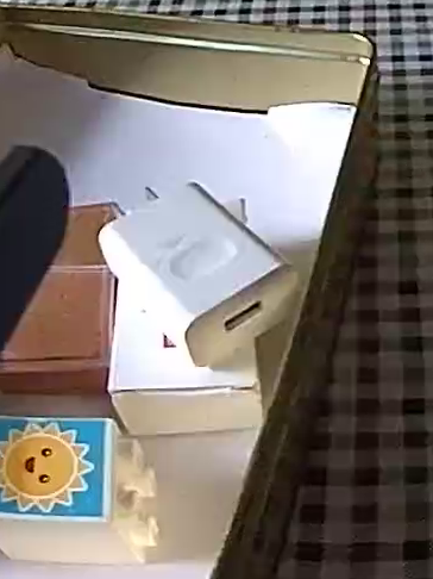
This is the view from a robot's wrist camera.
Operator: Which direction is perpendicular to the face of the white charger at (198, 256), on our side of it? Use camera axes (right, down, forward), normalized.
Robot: x=-0.16, y=-0.63, z=-0.76
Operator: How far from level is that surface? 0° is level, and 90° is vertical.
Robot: 1 degree
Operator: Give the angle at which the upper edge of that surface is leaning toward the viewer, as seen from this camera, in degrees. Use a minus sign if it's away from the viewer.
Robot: -42
